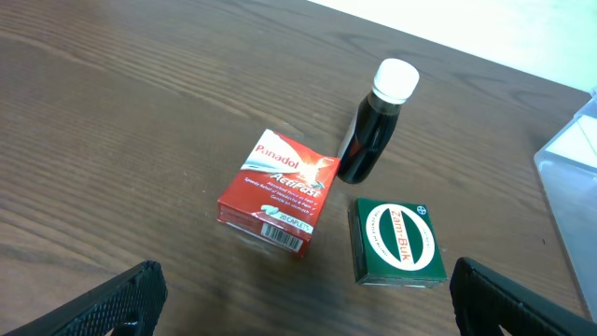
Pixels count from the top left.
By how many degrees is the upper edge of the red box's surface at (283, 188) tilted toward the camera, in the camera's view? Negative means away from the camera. -35
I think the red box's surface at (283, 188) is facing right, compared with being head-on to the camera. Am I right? Yes
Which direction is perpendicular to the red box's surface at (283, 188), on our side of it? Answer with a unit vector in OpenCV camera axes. x=0.20, y=-0.62, z=-0.76
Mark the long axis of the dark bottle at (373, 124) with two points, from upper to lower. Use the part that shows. (403, 61) and (345, 181)
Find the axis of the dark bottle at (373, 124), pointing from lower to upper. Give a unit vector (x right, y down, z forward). x=0.25, y=-0.73, z=-0.63
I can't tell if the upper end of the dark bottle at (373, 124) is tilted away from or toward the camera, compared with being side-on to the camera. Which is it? Toward
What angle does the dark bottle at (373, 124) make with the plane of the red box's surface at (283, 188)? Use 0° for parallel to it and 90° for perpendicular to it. 80°
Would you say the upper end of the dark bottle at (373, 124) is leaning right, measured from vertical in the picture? Yes
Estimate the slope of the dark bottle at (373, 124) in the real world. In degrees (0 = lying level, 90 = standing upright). 80°
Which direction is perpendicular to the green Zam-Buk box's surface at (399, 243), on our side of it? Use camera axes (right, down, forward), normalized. x=0.19, y=-0.61, z=-0.76
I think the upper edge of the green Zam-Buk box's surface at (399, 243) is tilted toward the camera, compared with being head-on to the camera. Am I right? No
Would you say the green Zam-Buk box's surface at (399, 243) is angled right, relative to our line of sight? Yes
